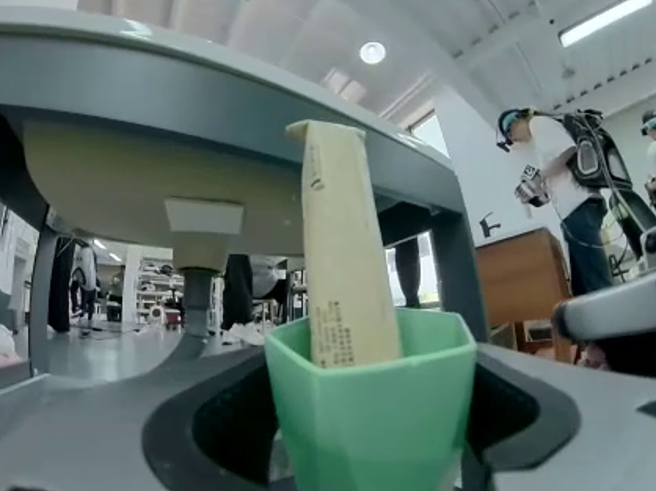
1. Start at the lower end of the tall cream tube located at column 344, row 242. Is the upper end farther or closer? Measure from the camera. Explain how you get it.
Ends: upper column 332, row 119; lower column 360, row 366
Axis, lower to upper (right, down, forward): (-0.07, -0.92, 0.37)
Result: farther
